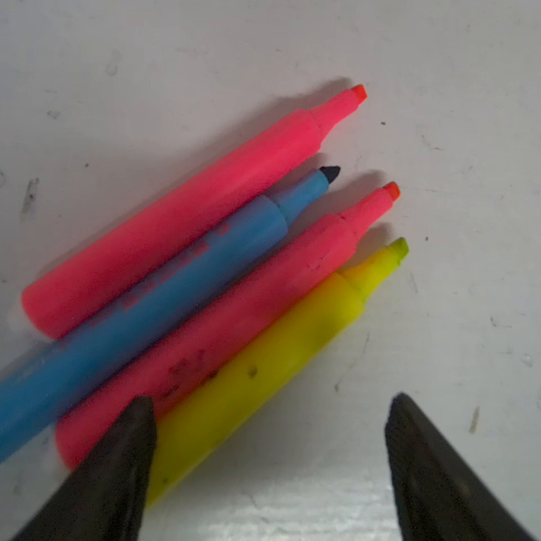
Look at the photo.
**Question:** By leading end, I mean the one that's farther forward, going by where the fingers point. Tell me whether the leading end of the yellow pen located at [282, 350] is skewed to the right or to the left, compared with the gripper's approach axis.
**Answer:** To the right.

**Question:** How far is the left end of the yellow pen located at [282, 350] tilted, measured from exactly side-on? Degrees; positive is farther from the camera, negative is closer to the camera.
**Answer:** -8

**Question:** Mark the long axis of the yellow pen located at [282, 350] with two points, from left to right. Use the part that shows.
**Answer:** [136, 483] and [404, 239]

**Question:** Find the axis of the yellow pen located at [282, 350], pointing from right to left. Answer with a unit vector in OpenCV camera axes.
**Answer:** x=-0.78, y=0.59, z=-0.20

